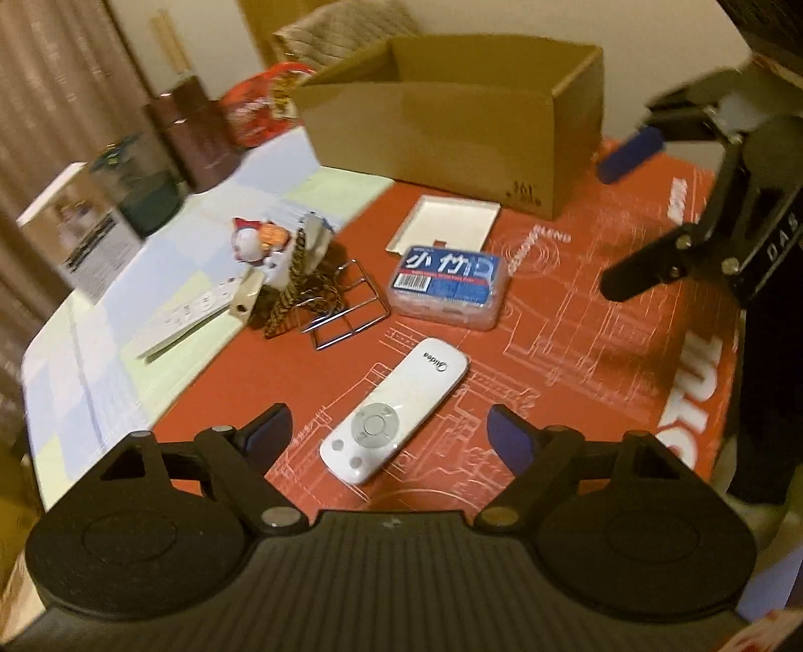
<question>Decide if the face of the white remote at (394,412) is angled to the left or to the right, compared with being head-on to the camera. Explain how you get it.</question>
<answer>Normal (right, down, forward): [-0.18, -0.57, -0.80]
Result: Left</answer>
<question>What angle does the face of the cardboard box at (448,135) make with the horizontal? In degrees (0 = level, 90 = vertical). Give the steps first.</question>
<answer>Normal (right, down, forward): [-0.57, 0.75, -0.33]
Up: [-0.21, -0.57, -0.79]
Result: 87 degrees</answer>
